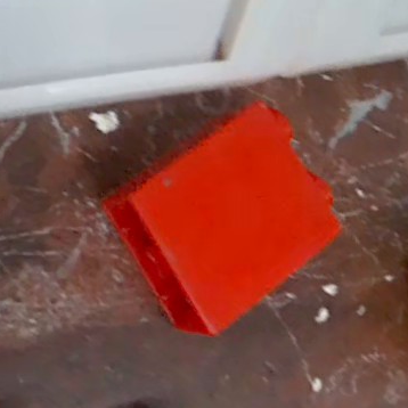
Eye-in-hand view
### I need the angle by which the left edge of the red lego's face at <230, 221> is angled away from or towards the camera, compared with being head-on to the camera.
towards by 31 deg

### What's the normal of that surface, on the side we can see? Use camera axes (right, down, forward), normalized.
[0.49, -0.07, -0.87]

